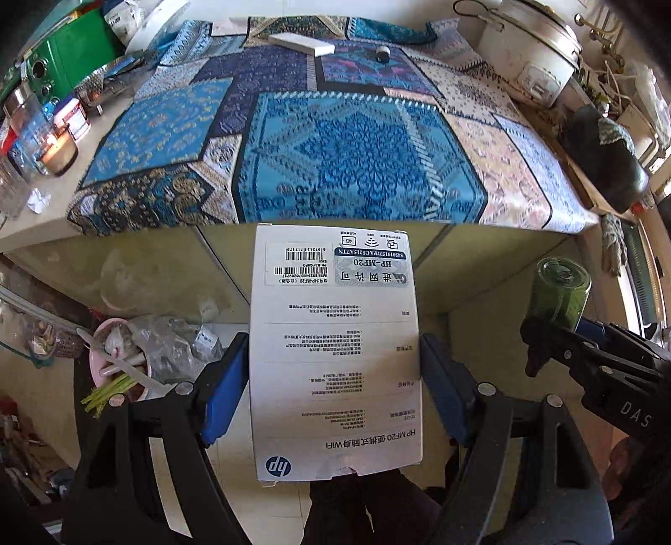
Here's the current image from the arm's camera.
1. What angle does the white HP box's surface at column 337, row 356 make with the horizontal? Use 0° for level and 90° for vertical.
6 degrees
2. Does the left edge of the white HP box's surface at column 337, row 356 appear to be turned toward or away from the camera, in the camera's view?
Toward the camera
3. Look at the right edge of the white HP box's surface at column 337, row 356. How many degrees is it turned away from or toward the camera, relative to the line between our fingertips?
Away from the camera by 10 degrees
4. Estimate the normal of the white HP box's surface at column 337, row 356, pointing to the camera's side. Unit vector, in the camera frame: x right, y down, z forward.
(0.18, -0.31, -0.93)
